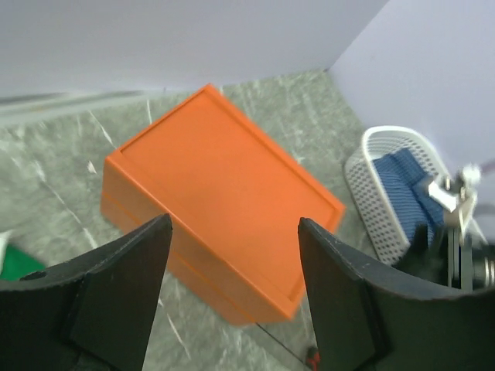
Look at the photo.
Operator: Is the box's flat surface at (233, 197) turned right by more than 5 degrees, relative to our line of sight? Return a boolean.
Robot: True
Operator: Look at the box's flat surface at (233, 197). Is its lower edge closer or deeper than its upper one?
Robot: Closer
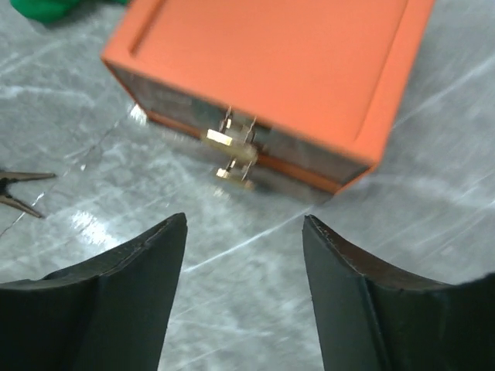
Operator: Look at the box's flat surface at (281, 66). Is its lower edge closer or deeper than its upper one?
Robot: Closer
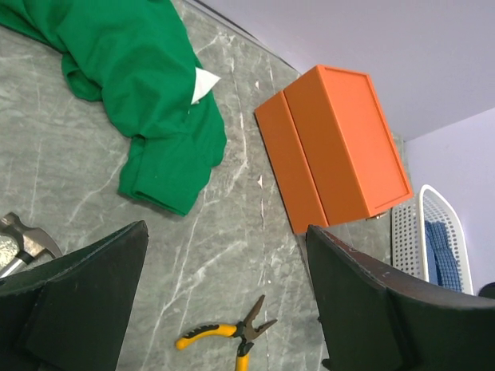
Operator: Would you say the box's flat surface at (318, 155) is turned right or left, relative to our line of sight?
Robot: Left
